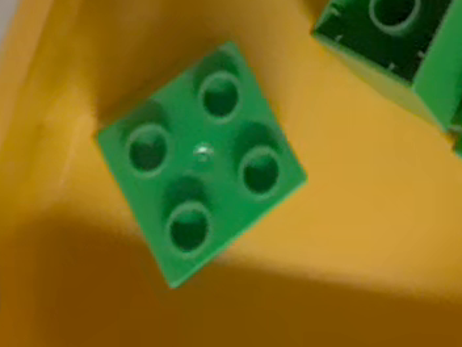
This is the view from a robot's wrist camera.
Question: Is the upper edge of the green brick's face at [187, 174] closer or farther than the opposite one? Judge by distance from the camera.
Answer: closer

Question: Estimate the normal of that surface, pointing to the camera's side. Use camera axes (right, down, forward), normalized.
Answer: (0.13, 0.14, -0.98)

